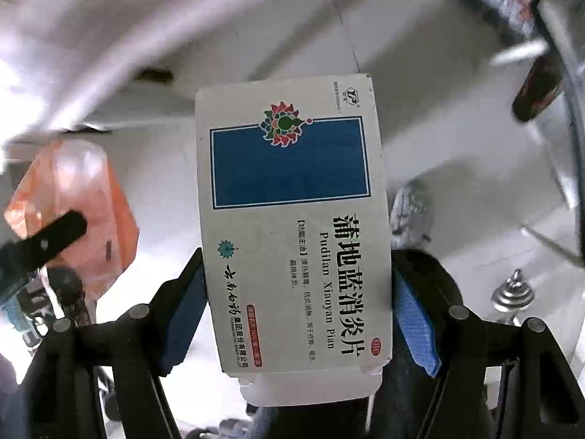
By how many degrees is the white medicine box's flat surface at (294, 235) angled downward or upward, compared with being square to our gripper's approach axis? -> 22° up
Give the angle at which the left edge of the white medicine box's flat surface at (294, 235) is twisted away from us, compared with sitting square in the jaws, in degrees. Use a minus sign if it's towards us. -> -2
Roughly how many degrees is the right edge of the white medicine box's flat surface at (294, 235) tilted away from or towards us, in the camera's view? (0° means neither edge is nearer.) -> 1° away
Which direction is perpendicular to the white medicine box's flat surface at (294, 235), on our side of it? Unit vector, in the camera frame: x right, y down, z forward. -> (0.02, 0.02, -1.00)
